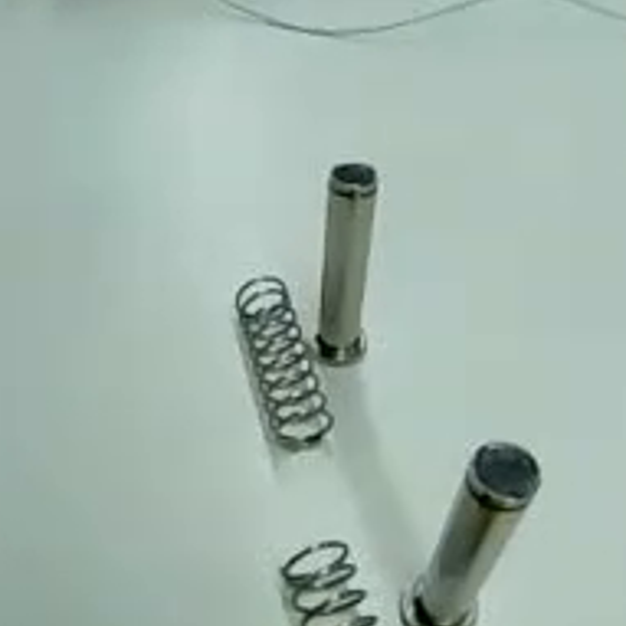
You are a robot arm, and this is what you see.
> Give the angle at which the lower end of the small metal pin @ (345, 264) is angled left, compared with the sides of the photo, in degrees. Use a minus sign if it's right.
4
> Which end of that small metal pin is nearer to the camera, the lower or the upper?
the upper end
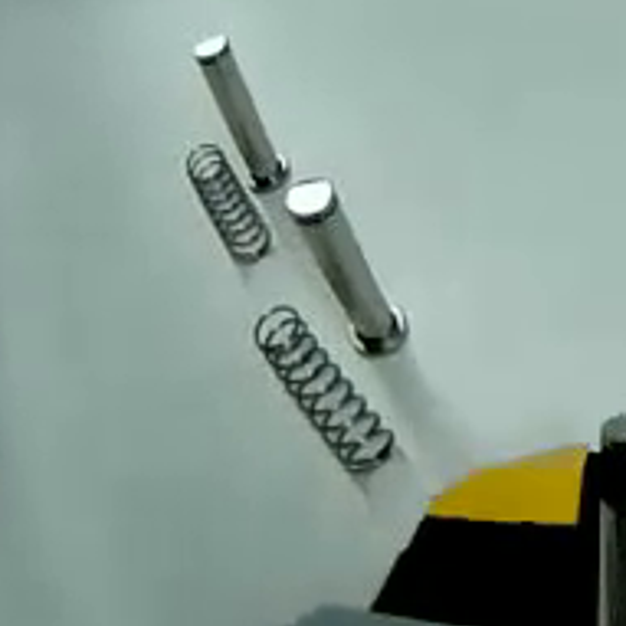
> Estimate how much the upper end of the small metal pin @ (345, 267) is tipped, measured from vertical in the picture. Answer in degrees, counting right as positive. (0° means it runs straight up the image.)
-28
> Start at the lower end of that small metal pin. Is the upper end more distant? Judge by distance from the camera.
no
